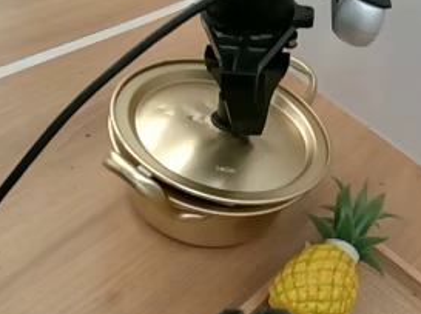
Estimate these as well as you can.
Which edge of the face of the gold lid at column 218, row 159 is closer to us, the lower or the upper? lower
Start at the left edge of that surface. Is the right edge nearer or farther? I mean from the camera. farther
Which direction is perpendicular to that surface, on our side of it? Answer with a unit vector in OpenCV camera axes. [0.20, -0.70, -0.68]
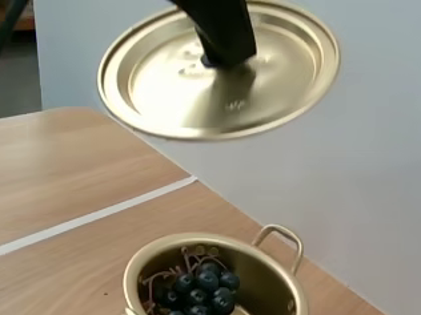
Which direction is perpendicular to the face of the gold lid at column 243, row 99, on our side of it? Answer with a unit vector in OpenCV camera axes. [-0.09, -0.78, -0.62]
